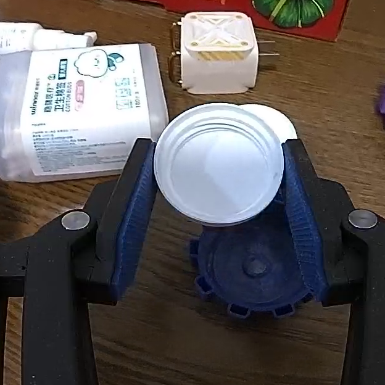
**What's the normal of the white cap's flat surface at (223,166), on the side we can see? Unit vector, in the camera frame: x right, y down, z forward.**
x=-0.12, y=-0.25, z=-0.96

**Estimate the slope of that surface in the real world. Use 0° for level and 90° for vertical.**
17 deg.

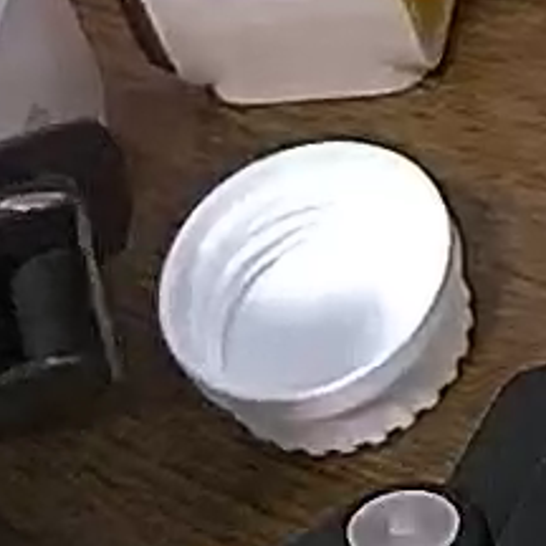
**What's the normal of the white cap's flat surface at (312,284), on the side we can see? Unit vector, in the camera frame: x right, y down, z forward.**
x=-0.40, y=-0.56, z=-0.72

